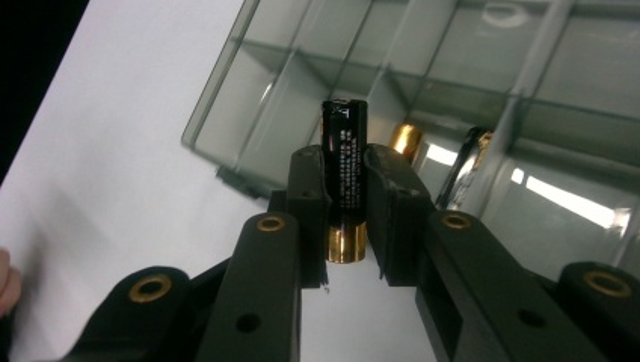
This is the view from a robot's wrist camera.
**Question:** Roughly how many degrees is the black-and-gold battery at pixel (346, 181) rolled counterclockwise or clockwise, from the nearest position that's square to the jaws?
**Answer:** 5° counterclockwise

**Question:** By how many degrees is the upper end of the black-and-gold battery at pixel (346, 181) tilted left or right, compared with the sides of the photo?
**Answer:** 3° left

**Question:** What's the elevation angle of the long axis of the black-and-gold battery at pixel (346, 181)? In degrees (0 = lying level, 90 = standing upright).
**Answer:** 26°

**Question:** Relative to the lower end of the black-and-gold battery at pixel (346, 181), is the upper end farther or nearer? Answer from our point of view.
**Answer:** nearer

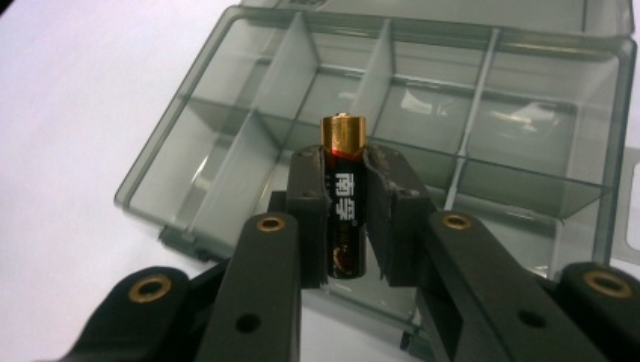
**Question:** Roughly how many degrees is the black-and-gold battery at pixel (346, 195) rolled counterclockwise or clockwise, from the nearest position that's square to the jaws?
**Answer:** 2° counterclockwise

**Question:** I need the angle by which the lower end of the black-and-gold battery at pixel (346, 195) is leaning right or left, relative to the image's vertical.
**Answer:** 1° right

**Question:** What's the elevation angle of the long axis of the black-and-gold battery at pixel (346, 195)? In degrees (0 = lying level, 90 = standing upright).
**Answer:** 27°

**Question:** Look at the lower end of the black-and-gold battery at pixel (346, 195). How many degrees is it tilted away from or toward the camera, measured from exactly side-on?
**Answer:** 8° away

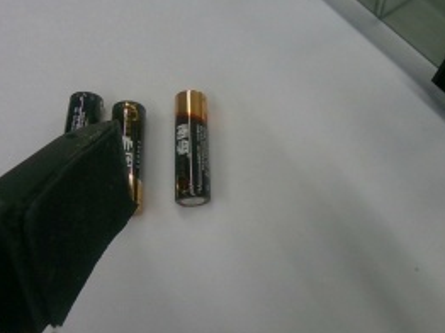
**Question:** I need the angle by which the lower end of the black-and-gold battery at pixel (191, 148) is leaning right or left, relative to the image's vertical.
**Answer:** 2° right

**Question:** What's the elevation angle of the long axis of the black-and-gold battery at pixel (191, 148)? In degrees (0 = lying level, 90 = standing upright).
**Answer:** 3°

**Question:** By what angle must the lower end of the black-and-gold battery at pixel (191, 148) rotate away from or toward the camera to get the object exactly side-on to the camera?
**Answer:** turn it 23° away from the camera

